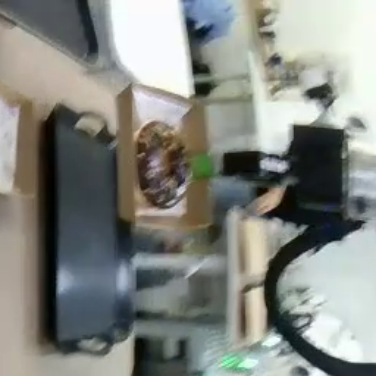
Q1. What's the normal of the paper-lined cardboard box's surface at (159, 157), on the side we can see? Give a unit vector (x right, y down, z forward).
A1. x=0.83, y=-0.06, z=-0.55

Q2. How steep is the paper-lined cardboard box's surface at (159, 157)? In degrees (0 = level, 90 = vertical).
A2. 18 degrees

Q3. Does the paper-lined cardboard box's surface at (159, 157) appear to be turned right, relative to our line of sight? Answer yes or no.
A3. yes

